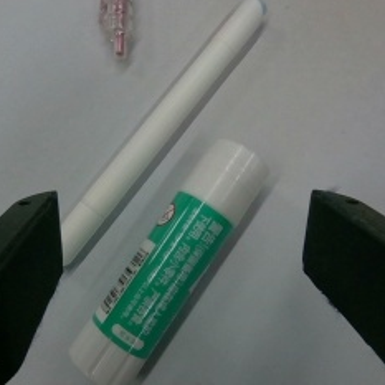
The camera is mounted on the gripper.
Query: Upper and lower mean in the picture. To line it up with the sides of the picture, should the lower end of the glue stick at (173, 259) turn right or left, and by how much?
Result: turn it right by 33 deg
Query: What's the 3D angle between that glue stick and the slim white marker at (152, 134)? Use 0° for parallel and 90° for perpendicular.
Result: 4 deg
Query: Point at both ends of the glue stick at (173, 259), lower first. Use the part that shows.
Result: (95, 382) and (244, 147)
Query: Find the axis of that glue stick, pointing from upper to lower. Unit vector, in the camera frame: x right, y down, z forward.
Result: x=-0.53, y=0.82, z=-0.19
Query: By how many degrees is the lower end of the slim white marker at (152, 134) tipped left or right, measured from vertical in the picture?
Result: left by 39 deg
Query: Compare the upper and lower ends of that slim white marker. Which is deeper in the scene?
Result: upper
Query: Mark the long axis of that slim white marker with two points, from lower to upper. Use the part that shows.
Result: (53, 256) and (261, 1)
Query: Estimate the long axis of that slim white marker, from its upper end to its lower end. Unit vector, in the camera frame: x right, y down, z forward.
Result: x=-0.59, y=0.78, z=-0.20
